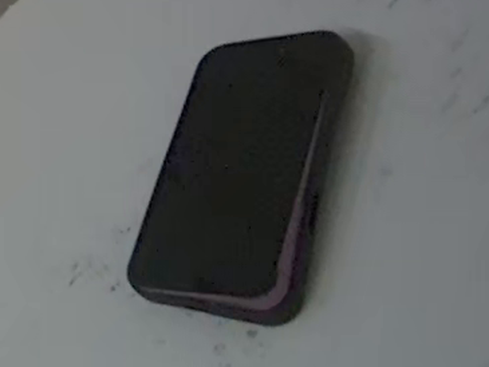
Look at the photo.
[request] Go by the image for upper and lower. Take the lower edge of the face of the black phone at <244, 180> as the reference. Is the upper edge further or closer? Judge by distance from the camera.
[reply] Further
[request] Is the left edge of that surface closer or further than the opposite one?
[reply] Further
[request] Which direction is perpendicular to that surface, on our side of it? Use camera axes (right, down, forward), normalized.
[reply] (-0.45, -0.59, -0.68)
